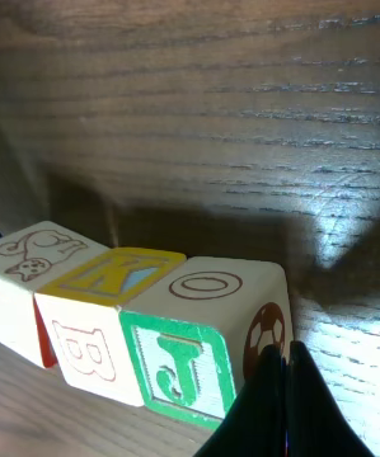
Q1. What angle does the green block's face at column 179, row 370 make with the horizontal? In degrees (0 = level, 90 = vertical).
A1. 3 degrees.

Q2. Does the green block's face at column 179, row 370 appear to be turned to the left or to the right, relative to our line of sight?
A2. Left.

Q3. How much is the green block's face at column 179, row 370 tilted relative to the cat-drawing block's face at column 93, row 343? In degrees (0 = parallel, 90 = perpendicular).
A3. 1 degree.

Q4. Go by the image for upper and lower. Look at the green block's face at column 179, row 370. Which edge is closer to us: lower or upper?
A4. Upper.

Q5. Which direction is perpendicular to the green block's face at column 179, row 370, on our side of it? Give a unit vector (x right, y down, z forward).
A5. (-0.56, 0.34, -0.76)

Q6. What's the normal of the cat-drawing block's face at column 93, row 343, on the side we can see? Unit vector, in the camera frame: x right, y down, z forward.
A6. (-0.58, 0.34, -0.74)

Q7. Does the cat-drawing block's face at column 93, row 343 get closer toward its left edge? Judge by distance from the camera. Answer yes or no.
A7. No.

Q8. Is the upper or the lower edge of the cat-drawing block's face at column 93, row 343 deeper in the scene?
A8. Lower.

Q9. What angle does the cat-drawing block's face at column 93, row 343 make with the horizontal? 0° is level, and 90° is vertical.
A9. 2 degrees.

